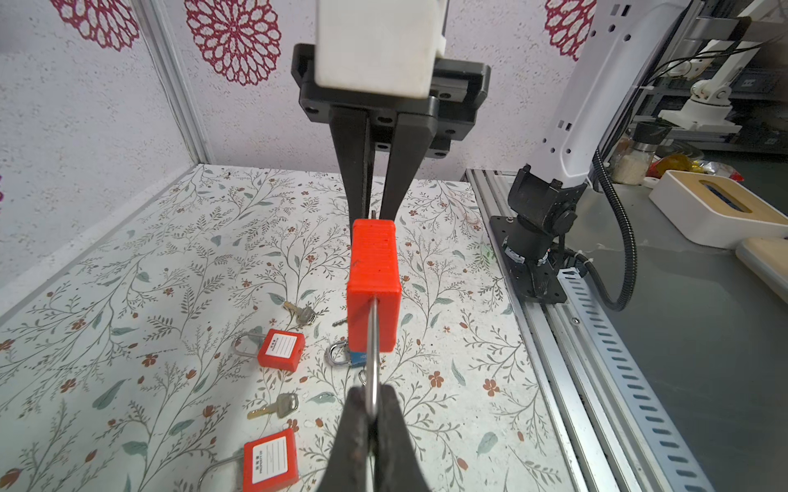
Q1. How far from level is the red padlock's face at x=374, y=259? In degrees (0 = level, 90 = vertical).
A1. 1 degree.

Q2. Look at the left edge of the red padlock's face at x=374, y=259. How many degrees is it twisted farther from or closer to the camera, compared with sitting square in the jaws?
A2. 0 degrees.

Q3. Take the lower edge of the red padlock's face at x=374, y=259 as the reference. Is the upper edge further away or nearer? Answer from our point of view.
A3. Further away.

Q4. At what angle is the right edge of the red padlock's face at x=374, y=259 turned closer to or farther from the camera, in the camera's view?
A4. 1 degree farther from the camera.

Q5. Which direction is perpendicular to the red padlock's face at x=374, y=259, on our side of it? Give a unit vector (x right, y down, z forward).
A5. [0.06, -0.75, -0.65]

